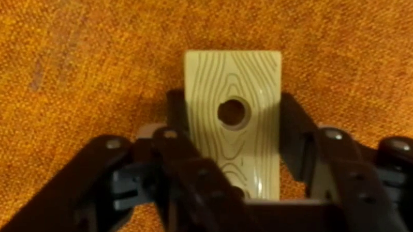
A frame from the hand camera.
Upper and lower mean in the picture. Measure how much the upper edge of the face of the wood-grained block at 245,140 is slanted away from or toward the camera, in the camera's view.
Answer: Toward by 13°.
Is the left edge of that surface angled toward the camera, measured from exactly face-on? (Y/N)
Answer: Y
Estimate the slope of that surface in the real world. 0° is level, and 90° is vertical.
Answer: 4°.
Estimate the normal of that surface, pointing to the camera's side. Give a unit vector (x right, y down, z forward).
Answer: [0.14, 0.16, -0.98]
